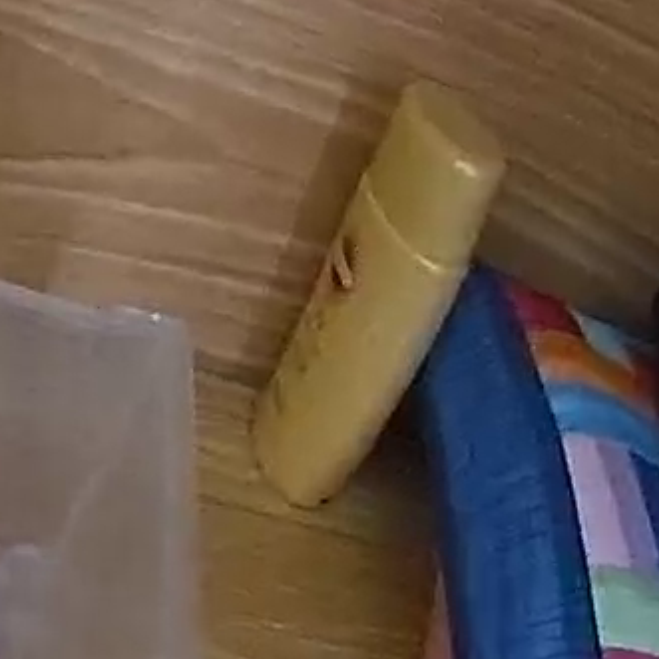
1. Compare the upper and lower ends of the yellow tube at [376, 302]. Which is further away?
Lower
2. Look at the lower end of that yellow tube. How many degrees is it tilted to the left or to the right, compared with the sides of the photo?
25° left
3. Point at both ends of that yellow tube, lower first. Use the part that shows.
[276, 498] and [463, 101]
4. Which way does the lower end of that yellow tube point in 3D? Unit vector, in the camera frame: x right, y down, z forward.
(-0.39, 0.77, 0.51)
